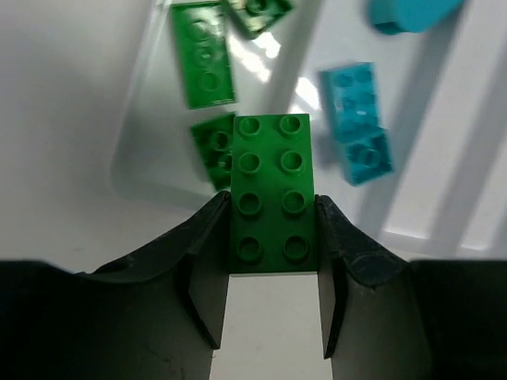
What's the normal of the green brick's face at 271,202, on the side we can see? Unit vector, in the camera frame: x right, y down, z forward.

(-0.07, -0.30, -0.95)

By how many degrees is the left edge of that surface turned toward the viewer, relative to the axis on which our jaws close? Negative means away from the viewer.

2

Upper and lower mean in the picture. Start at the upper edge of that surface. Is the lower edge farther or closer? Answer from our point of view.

Closer.

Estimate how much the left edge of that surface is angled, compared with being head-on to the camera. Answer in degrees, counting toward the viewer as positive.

-1

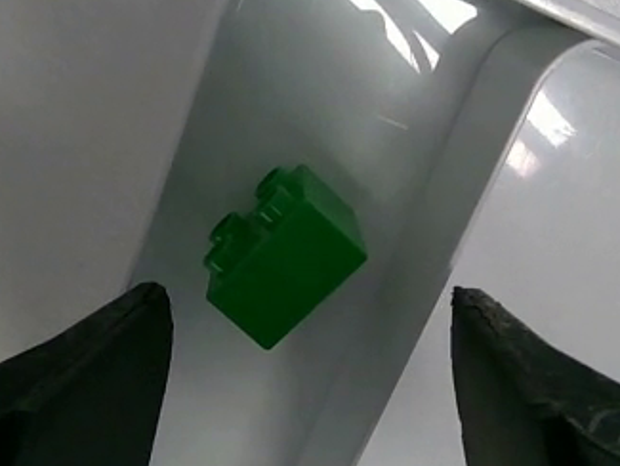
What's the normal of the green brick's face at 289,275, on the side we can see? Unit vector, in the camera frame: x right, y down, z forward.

(0.06, 0.34, -0.94)

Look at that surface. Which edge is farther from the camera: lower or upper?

The lower edge.

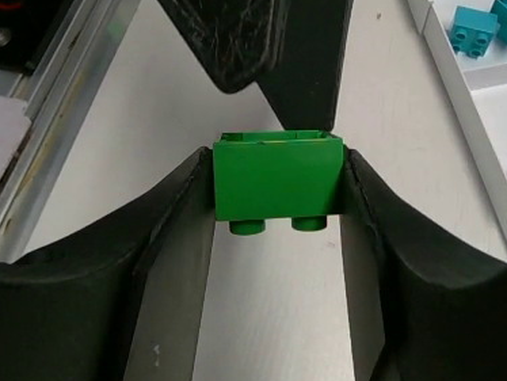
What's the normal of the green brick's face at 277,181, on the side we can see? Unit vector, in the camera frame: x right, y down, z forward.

(0.05, 0.16, -0.99)

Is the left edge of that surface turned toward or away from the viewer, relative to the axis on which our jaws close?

Toward.

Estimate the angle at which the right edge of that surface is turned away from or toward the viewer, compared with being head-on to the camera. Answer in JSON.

{"direction": "away", "degrees": 6}

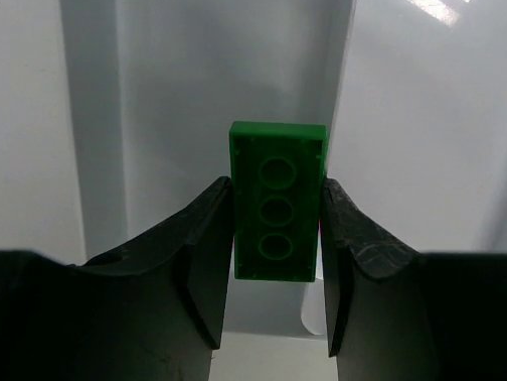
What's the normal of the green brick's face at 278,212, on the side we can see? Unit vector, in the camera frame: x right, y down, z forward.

(-0.14, 0.50, -0.85)

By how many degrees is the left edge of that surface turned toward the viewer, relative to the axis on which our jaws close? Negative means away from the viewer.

-2

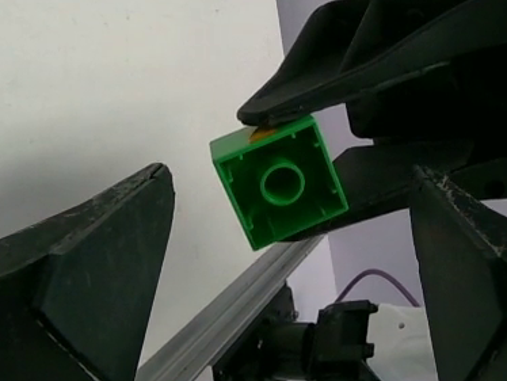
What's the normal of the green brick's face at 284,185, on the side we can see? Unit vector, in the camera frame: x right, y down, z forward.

(0.05, 0.35, -0.93)

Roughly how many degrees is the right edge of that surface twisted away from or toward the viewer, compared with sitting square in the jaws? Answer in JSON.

{"direction": "away", "degrees": 9}

